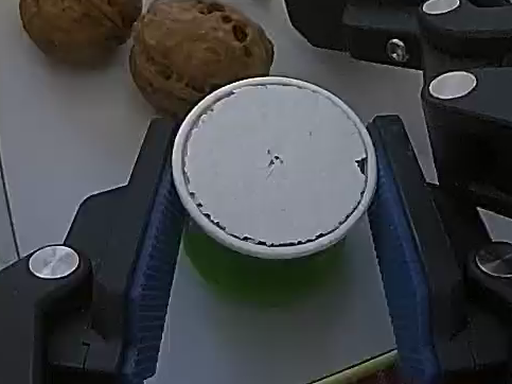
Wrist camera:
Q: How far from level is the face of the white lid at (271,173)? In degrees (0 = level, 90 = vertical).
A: 4 deg.
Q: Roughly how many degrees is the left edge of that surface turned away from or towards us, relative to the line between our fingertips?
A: 3 deg towards us.
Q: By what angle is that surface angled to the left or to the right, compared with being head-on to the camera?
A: 4 deg to the right.
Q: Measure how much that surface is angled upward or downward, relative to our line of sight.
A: 27 deg upward.
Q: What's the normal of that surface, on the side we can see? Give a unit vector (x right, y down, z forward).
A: [0.05, -0.42, -0.90]
